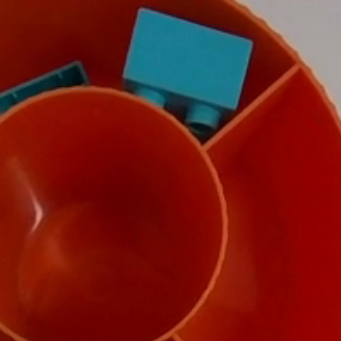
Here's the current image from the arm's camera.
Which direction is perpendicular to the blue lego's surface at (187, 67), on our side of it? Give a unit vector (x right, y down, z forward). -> (0.05, -0.28, -0.96)
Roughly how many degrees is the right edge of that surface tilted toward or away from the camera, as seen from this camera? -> 5 deg away from the camera
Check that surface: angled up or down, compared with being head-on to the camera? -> up
